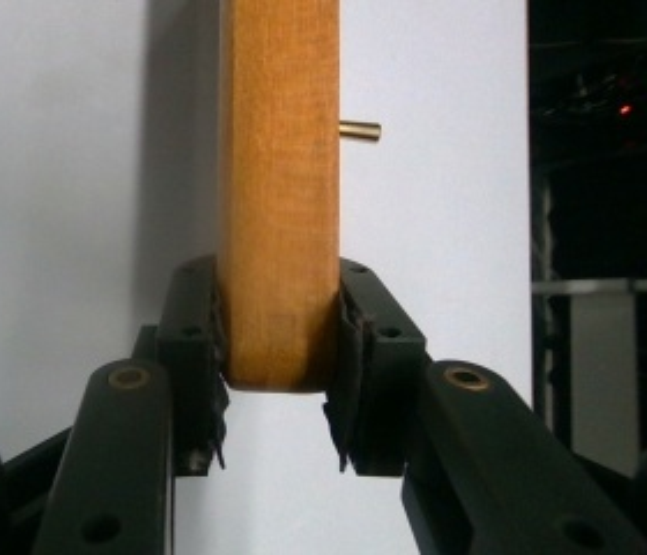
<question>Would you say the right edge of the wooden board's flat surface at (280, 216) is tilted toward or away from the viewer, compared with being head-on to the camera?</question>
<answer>away</answer>
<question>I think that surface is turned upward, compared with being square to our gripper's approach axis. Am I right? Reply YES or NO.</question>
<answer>YES</answer>
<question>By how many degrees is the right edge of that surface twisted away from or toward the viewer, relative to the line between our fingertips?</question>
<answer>2° away</answer>
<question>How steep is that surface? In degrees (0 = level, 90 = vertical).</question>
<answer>35°</answer>
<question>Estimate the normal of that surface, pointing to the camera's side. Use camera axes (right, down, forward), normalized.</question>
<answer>[0.25, -0.01, -0.97]</answer>
